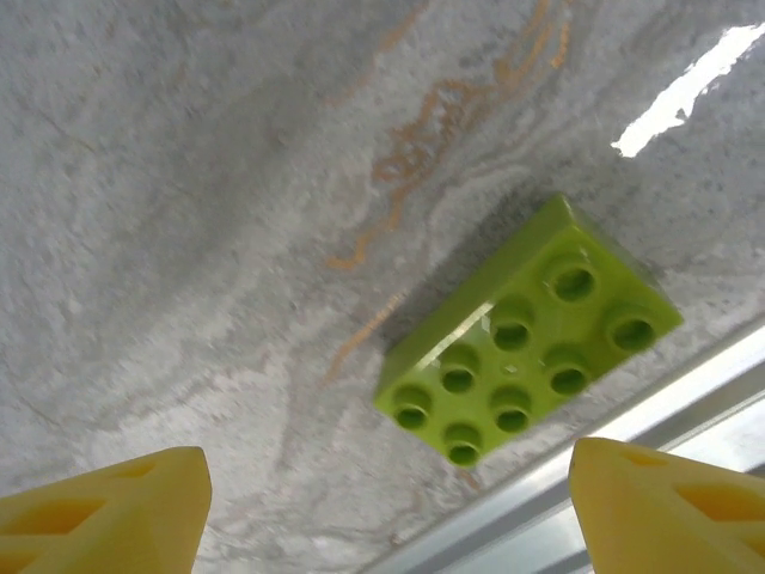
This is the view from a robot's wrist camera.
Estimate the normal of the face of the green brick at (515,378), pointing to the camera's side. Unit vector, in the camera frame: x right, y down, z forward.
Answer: (-0.22, 0.45, -0.87)
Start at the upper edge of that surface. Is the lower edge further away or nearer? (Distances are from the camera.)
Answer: Further away.
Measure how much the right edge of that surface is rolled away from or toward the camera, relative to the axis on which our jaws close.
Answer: 13° toward the camera.
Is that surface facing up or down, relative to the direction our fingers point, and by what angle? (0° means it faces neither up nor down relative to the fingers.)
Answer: 2° down.
